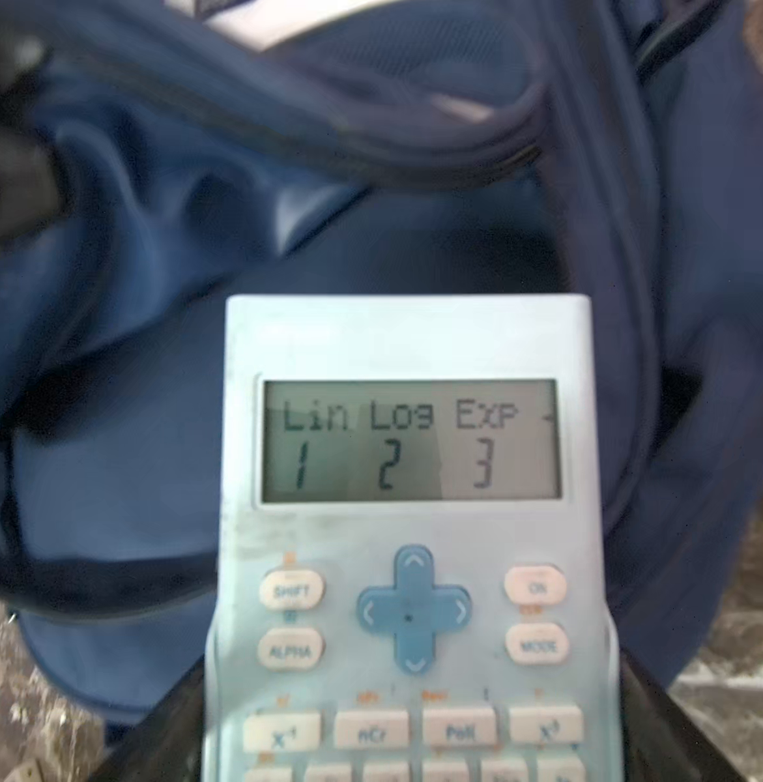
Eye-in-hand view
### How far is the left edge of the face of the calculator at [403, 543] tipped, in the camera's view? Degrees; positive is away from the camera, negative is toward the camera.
1

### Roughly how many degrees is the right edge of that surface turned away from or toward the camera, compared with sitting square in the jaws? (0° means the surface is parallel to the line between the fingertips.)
1 degree toward the camera.

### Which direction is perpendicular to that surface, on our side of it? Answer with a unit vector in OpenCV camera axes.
[-0.06, -0.14, -0.99]

